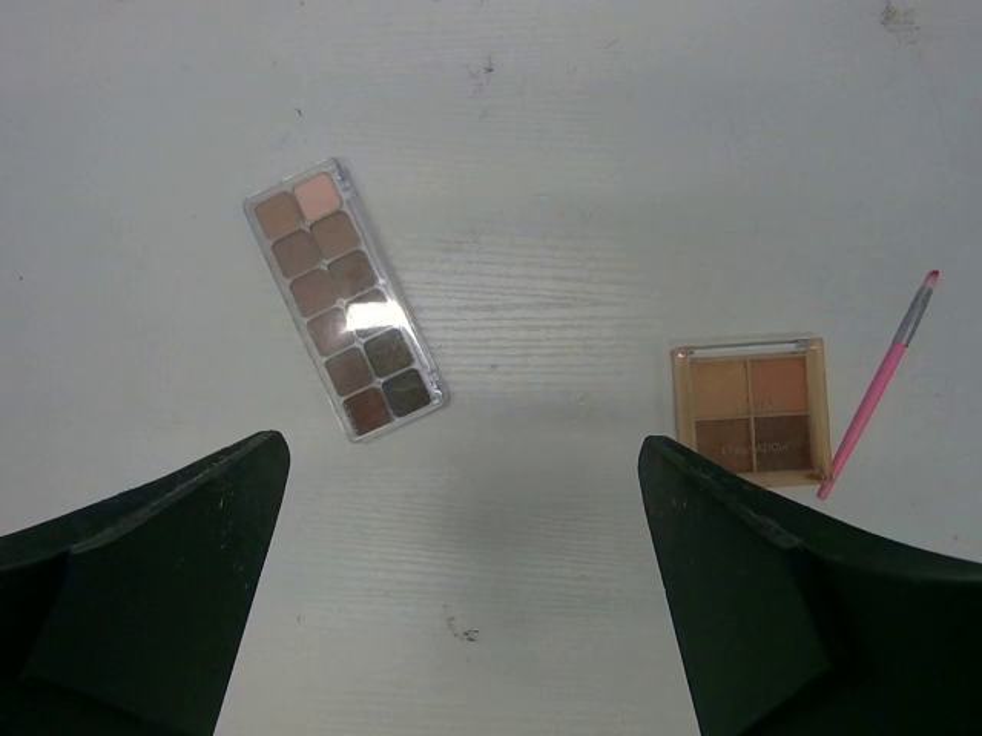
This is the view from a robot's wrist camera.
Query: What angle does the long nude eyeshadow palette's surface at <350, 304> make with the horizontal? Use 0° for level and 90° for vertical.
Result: 1°.
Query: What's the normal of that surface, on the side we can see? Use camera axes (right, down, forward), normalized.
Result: [-0.06, -0.02, -1.00]
